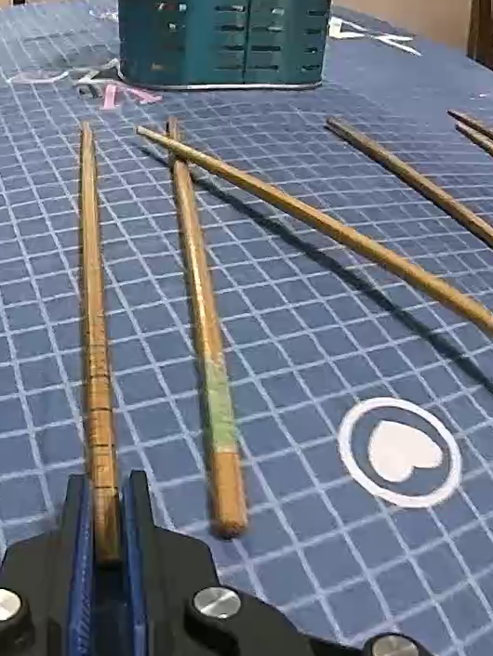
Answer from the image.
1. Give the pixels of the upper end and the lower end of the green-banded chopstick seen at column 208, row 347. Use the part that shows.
column 178, row 158 and column 231, row 538
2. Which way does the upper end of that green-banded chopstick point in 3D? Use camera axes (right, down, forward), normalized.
(-0.15, -0.68, 0.72)
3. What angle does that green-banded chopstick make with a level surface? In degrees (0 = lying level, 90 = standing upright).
0 deg
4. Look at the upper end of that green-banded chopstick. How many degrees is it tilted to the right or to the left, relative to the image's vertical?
Left by 8 deg
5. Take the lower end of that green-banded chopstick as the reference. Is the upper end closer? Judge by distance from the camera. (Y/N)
N
